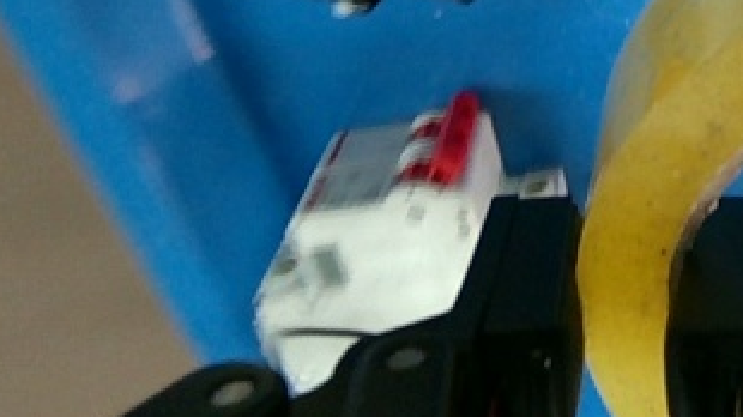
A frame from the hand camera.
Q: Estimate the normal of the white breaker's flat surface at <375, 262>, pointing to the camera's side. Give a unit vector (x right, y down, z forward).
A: x=-0.20, y=0.62, z=-0.76
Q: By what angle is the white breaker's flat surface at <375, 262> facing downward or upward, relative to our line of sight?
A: down by 42 degrees
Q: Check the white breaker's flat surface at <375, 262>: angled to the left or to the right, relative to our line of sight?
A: left
